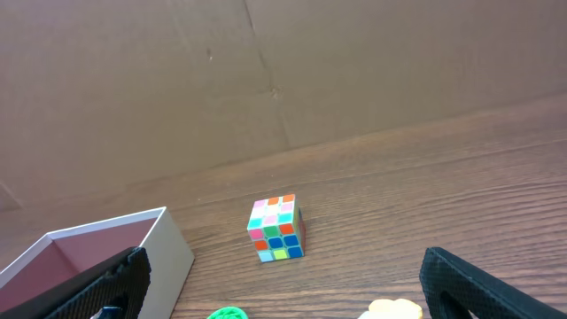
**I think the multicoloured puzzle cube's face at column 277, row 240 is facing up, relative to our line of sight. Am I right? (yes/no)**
No.

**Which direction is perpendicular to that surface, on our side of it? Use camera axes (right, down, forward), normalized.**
x=-0.08, y=0.47, z=-0.88

